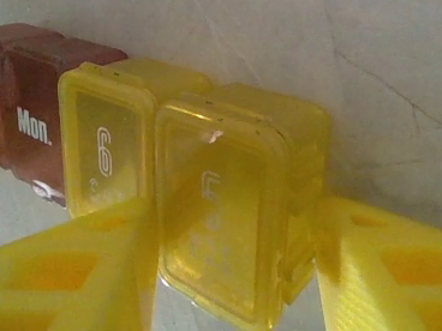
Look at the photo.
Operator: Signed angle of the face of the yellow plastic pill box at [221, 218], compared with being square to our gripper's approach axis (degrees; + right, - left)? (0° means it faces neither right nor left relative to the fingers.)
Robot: -33
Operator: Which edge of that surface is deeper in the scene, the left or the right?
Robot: the left edge
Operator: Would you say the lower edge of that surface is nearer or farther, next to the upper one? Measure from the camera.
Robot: farther
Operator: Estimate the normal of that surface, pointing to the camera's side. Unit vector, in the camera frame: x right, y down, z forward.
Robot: (-0.55, 0.35, -0.76)
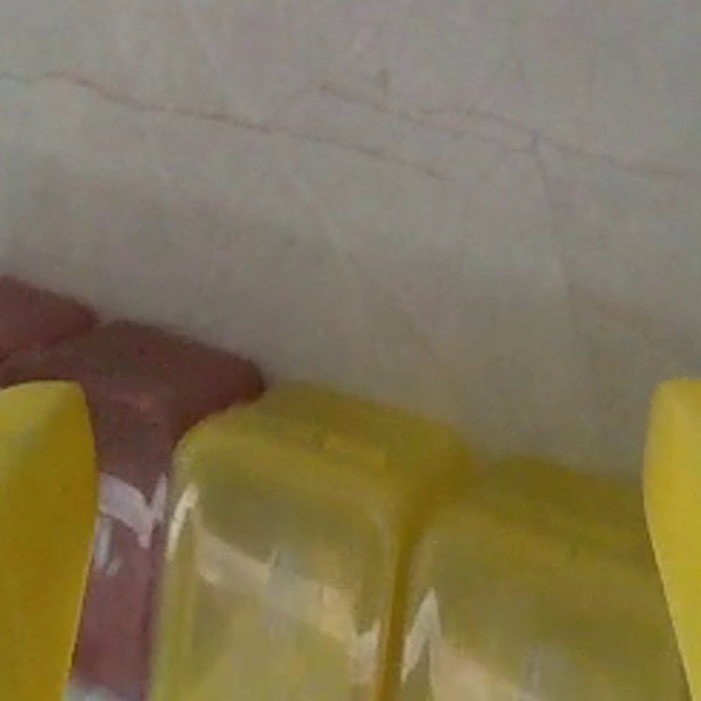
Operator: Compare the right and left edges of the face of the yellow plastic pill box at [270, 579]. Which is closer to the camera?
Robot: the right edge
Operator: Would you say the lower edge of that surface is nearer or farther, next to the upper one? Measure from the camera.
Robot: farther
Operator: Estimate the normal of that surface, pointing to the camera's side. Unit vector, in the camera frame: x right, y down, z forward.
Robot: (-0.46, 0.25, -0.85)
